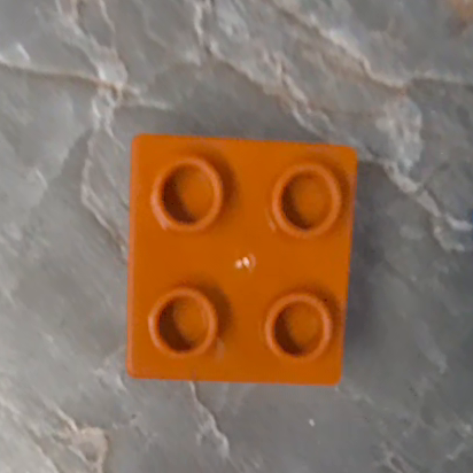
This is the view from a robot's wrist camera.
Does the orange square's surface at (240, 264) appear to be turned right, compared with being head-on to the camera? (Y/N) Y
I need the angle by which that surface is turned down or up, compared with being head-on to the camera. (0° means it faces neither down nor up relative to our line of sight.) 0 degrees
